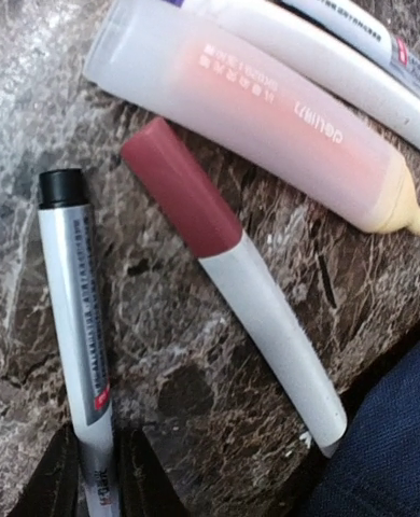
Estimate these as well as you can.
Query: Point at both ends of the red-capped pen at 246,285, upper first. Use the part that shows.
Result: 137,131 and 340,450
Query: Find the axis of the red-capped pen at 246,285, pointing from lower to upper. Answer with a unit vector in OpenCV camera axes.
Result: x=-0.53, y=-0.75, z=-0.40
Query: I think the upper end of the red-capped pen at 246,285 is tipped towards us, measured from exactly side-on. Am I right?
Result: yep
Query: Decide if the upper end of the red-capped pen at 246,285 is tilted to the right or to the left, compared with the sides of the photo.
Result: left
